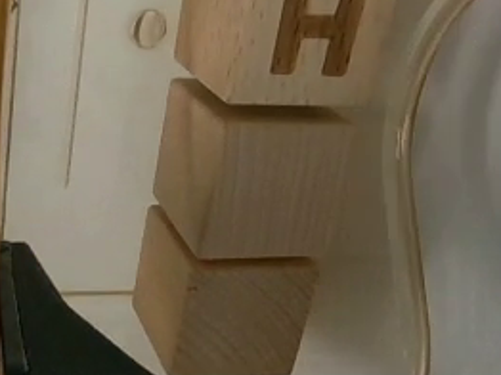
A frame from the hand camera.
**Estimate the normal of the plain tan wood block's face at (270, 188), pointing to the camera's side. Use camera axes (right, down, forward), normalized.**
[0.35, 0.40, -0.85]

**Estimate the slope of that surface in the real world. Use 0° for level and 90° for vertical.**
64 degrees.

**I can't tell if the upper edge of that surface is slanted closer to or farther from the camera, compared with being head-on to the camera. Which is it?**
Closer.

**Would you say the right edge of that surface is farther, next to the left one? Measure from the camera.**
Yes.

